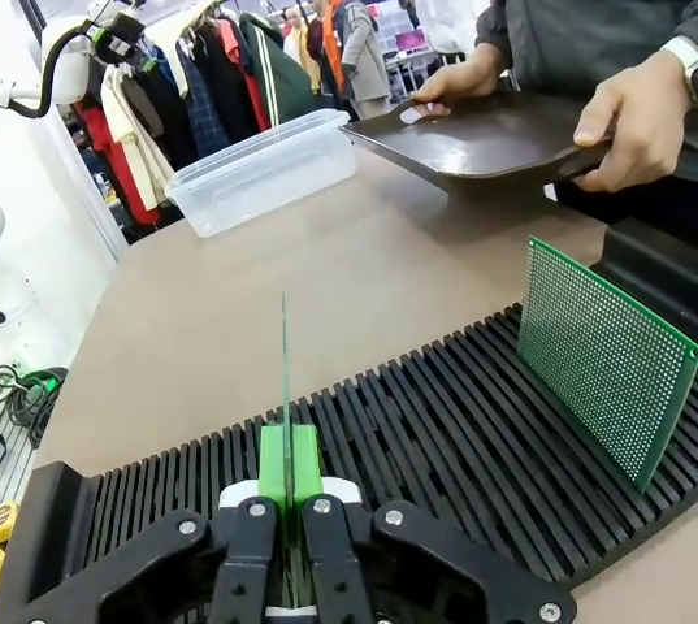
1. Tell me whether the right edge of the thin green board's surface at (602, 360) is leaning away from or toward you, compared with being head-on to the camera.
toward
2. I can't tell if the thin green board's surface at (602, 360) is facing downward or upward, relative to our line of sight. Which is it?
down
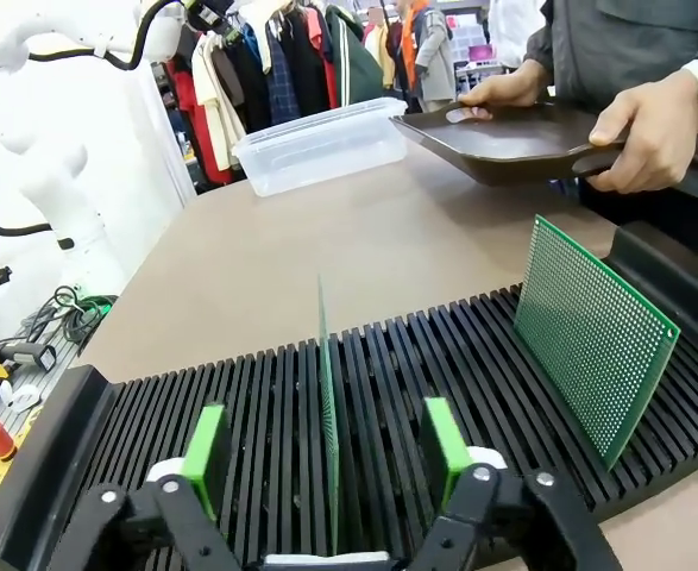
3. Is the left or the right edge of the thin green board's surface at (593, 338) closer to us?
right
